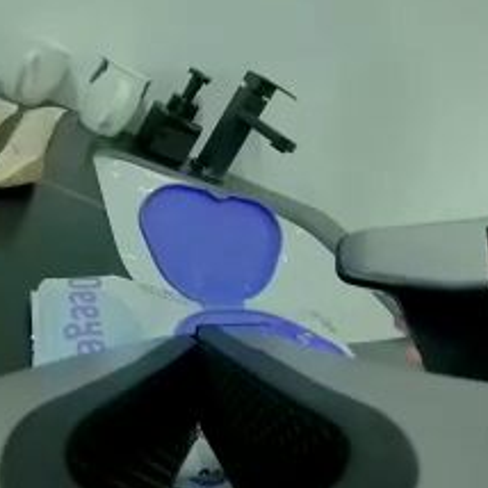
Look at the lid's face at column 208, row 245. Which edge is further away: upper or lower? Upper.
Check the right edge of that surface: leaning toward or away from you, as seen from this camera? Away.
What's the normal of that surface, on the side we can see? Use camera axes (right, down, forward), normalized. (0.62, -0.23, -0.75)
